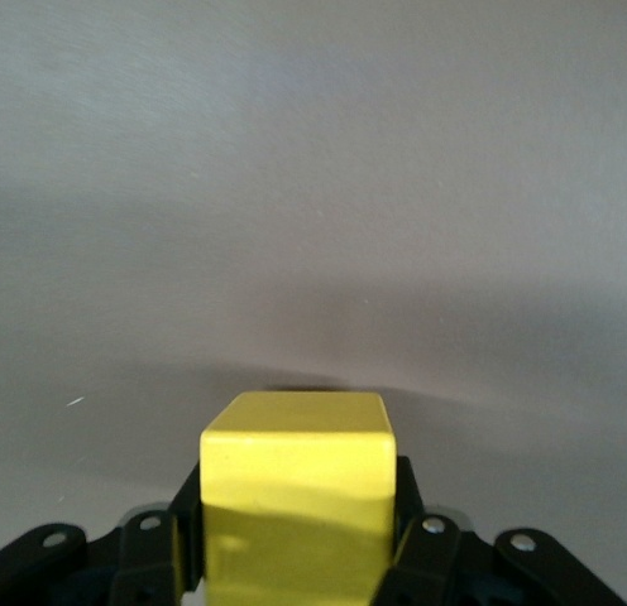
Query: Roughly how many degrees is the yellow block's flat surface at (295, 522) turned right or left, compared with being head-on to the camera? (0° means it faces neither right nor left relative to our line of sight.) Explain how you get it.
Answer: Normal (right, down, forward): (0.00, 0.07, -1.00)
Result: 2° left.
